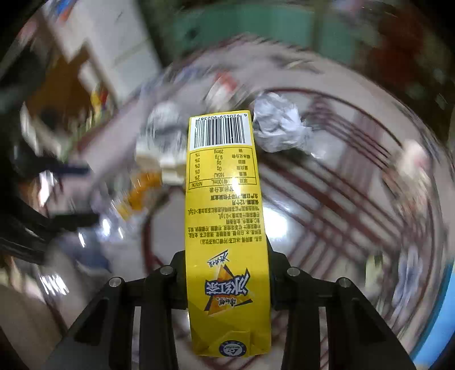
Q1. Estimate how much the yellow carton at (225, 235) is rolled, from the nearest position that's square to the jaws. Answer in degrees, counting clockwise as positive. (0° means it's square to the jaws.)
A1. -3

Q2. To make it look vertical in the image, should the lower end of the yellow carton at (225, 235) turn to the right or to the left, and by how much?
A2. Turn it left by 2 degrees.

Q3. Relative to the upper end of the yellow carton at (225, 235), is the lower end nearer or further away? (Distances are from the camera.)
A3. Nearer.

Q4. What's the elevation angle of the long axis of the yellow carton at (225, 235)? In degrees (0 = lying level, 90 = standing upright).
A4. 4 degrees.

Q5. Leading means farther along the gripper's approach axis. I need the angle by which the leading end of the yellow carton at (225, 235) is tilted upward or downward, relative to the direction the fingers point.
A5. Up by 55 degrees.

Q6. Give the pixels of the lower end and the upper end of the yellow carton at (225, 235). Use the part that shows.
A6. (230, 358) and (221, 110)

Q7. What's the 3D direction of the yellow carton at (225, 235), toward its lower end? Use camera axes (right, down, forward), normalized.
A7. (0.04, 0.92, -0.39)

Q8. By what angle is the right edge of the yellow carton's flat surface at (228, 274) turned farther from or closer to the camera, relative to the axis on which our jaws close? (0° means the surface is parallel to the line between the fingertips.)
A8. Closer by 2 degrees.

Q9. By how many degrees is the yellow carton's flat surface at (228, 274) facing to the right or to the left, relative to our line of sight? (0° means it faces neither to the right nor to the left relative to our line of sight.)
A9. Left by 2 degrees.

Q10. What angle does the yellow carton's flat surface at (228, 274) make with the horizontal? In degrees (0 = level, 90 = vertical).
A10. 5 degrees.

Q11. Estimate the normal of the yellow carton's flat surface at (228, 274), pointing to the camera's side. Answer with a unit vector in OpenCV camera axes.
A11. (-0.04, -0.41, -0.91)

